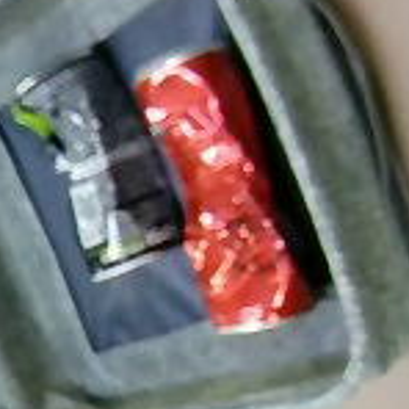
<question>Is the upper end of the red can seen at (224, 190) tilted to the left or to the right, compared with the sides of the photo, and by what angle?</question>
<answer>15 deg to the left</answer>
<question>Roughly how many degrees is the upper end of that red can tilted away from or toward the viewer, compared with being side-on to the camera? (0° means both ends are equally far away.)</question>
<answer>6 deg toward the viewer</answer>
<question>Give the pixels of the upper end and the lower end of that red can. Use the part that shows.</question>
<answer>(182, 53) and (259, 329)</answer>
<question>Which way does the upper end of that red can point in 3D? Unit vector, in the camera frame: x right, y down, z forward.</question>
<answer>x=-0.26, y=-0.96, z=-0.11</answer>
